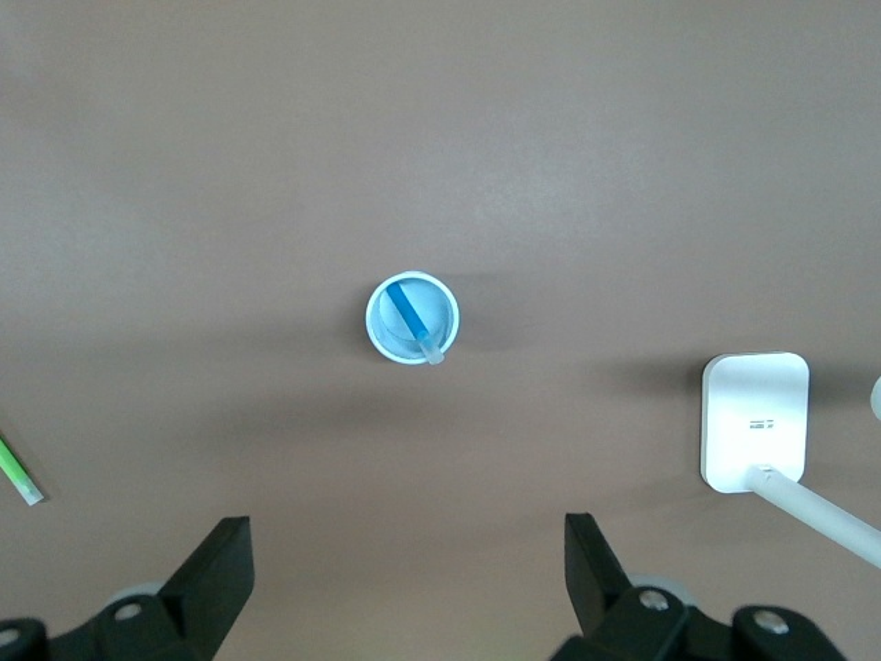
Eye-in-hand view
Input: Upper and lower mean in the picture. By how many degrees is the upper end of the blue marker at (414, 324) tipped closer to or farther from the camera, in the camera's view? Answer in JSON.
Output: {"direction": "farther", "degrees": 43}
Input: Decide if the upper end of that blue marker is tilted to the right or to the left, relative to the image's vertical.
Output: Left
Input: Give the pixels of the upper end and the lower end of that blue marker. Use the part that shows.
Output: (391, 284) and (438, 363)
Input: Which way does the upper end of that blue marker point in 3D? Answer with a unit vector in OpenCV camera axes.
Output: x=-0.41, y=-0.64, z=0.66
